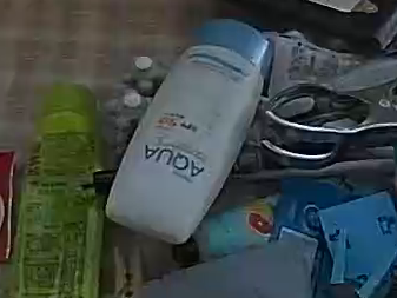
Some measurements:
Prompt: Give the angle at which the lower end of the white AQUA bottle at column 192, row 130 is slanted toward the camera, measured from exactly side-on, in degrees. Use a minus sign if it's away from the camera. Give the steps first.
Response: Ends: lower column 142, row 238; upper column 241, row 22
Axis, upper to lower (right, down, forward): (-0.30, 0.68, -0.67)
Result: 44

